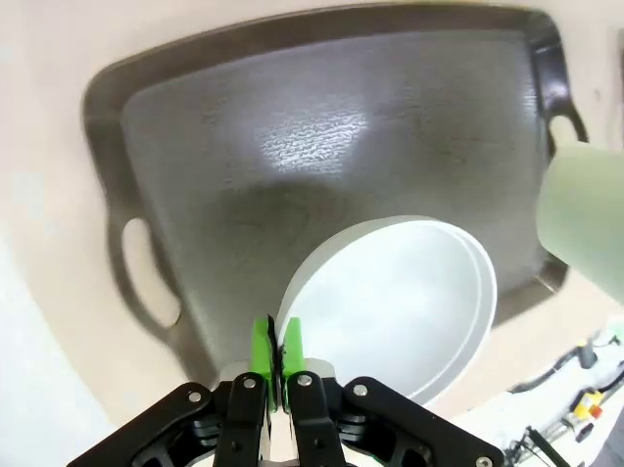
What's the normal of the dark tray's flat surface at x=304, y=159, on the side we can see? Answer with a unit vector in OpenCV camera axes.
[0.20, 0.31, -0.93]
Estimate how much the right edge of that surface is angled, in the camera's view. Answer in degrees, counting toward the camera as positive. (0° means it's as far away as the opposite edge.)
-10
